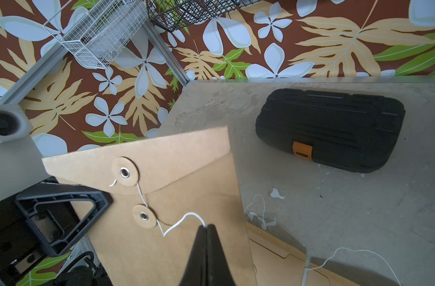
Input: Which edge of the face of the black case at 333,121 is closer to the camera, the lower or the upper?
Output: Lower.
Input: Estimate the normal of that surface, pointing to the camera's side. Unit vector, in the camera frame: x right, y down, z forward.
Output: [-0.43, -0.48, -0.76]
